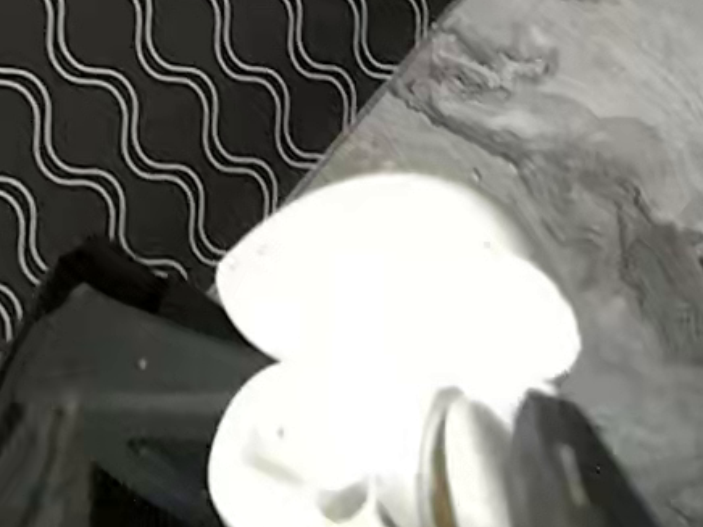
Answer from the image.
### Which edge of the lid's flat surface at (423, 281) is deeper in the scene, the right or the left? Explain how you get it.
Normal (right, down, forward): (-0.46, -0.11, -0.88)
Result: Left.

